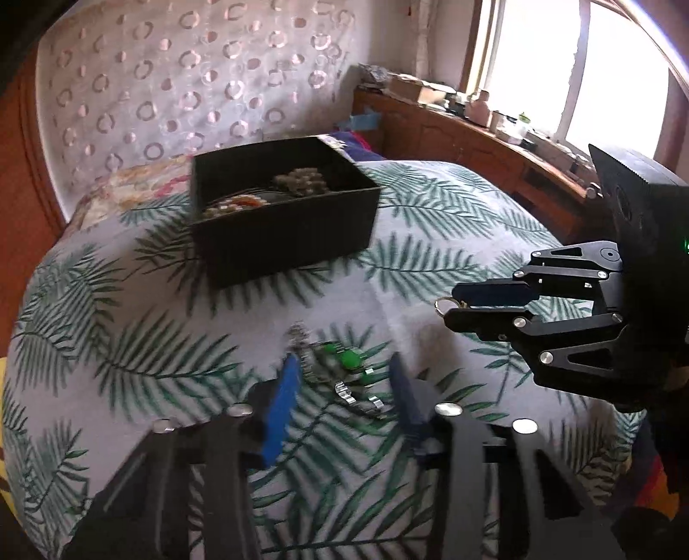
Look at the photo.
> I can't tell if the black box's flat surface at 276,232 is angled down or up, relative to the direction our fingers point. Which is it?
down
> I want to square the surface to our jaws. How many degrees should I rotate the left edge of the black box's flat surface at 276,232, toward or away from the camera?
turn it 26° away from the camera
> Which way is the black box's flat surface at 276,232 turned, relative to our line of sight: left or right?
right
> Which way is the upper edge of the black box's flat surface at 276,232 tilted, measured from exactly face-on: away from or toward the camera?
toward the camera
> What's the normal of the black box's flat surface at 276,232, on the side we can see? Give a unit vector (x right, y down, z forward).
x=0.44, y=0.69, z=-0.58
